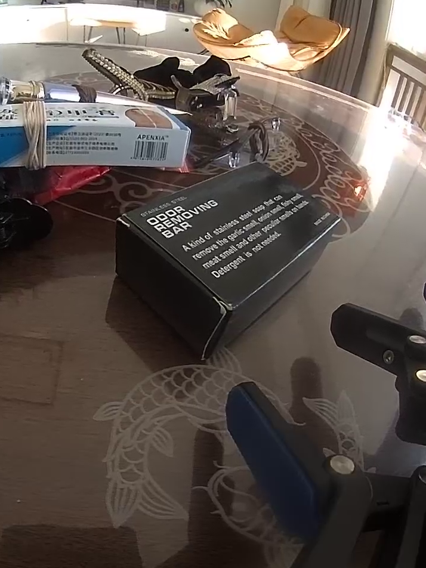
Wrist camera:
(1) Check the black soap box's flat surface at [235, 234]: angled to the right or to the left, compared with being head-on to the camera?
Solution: Right.
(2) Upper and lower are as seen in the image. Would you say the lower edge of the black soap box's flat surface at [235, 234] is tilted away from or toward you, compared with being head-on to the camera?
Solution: Toward.
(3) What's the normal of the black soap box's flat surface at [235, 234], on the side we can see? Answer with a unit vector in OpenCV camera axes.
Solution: (0.28, -0.65, -0.70)
